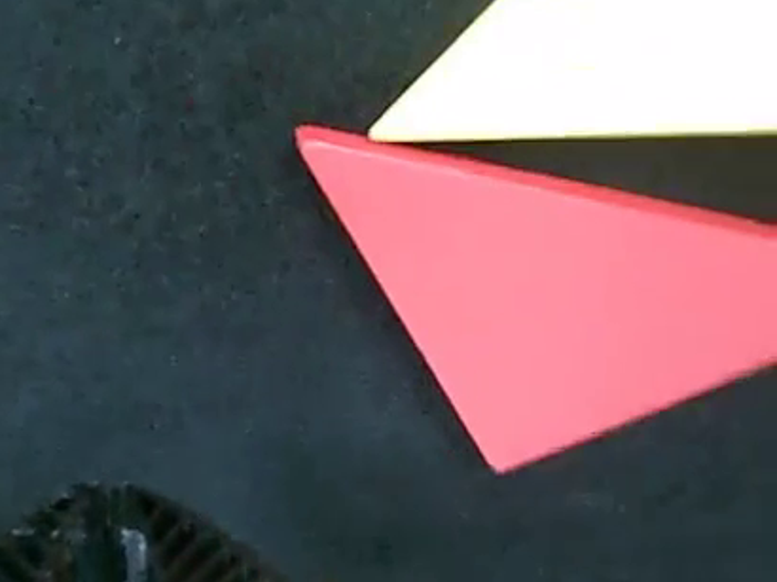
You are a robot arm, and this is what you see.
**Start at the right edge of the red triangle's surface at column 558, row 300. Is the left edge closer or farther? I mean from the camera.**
Closer

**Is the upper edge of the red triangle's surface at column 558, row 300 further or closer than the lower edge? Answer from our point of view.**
Closer

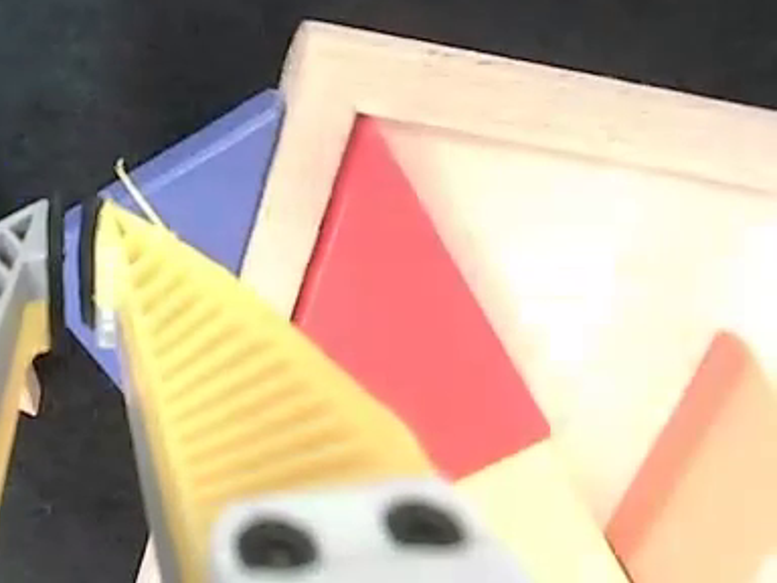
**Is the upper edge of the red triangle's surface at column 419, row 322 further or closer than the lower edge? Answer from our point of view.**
Closer

